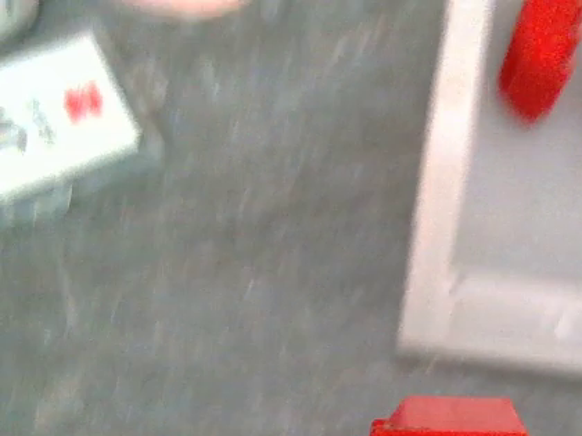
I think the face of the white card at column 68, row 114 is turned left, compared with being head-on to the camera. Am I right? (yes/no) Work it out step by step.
Normal (right, down, forward): x=-0.13, y=-0.38, z=-0.92
Result: yes

